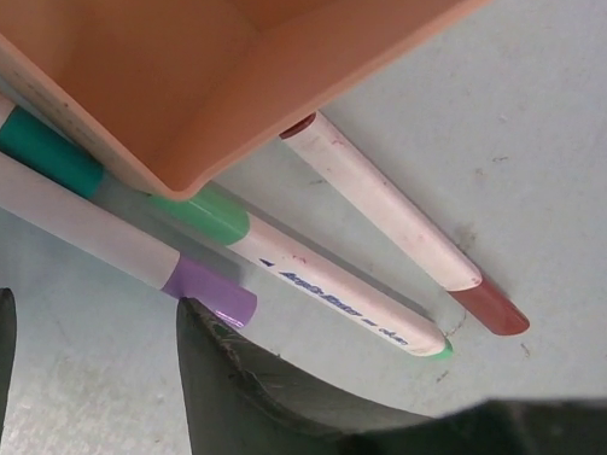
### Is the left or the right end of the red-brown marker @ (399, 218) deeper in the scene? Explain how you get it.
Ends: right (520, 333); left (296, 120)
Axis, left to right (right, down, forward): (0.63, 0.59, 0.51)
Result: right

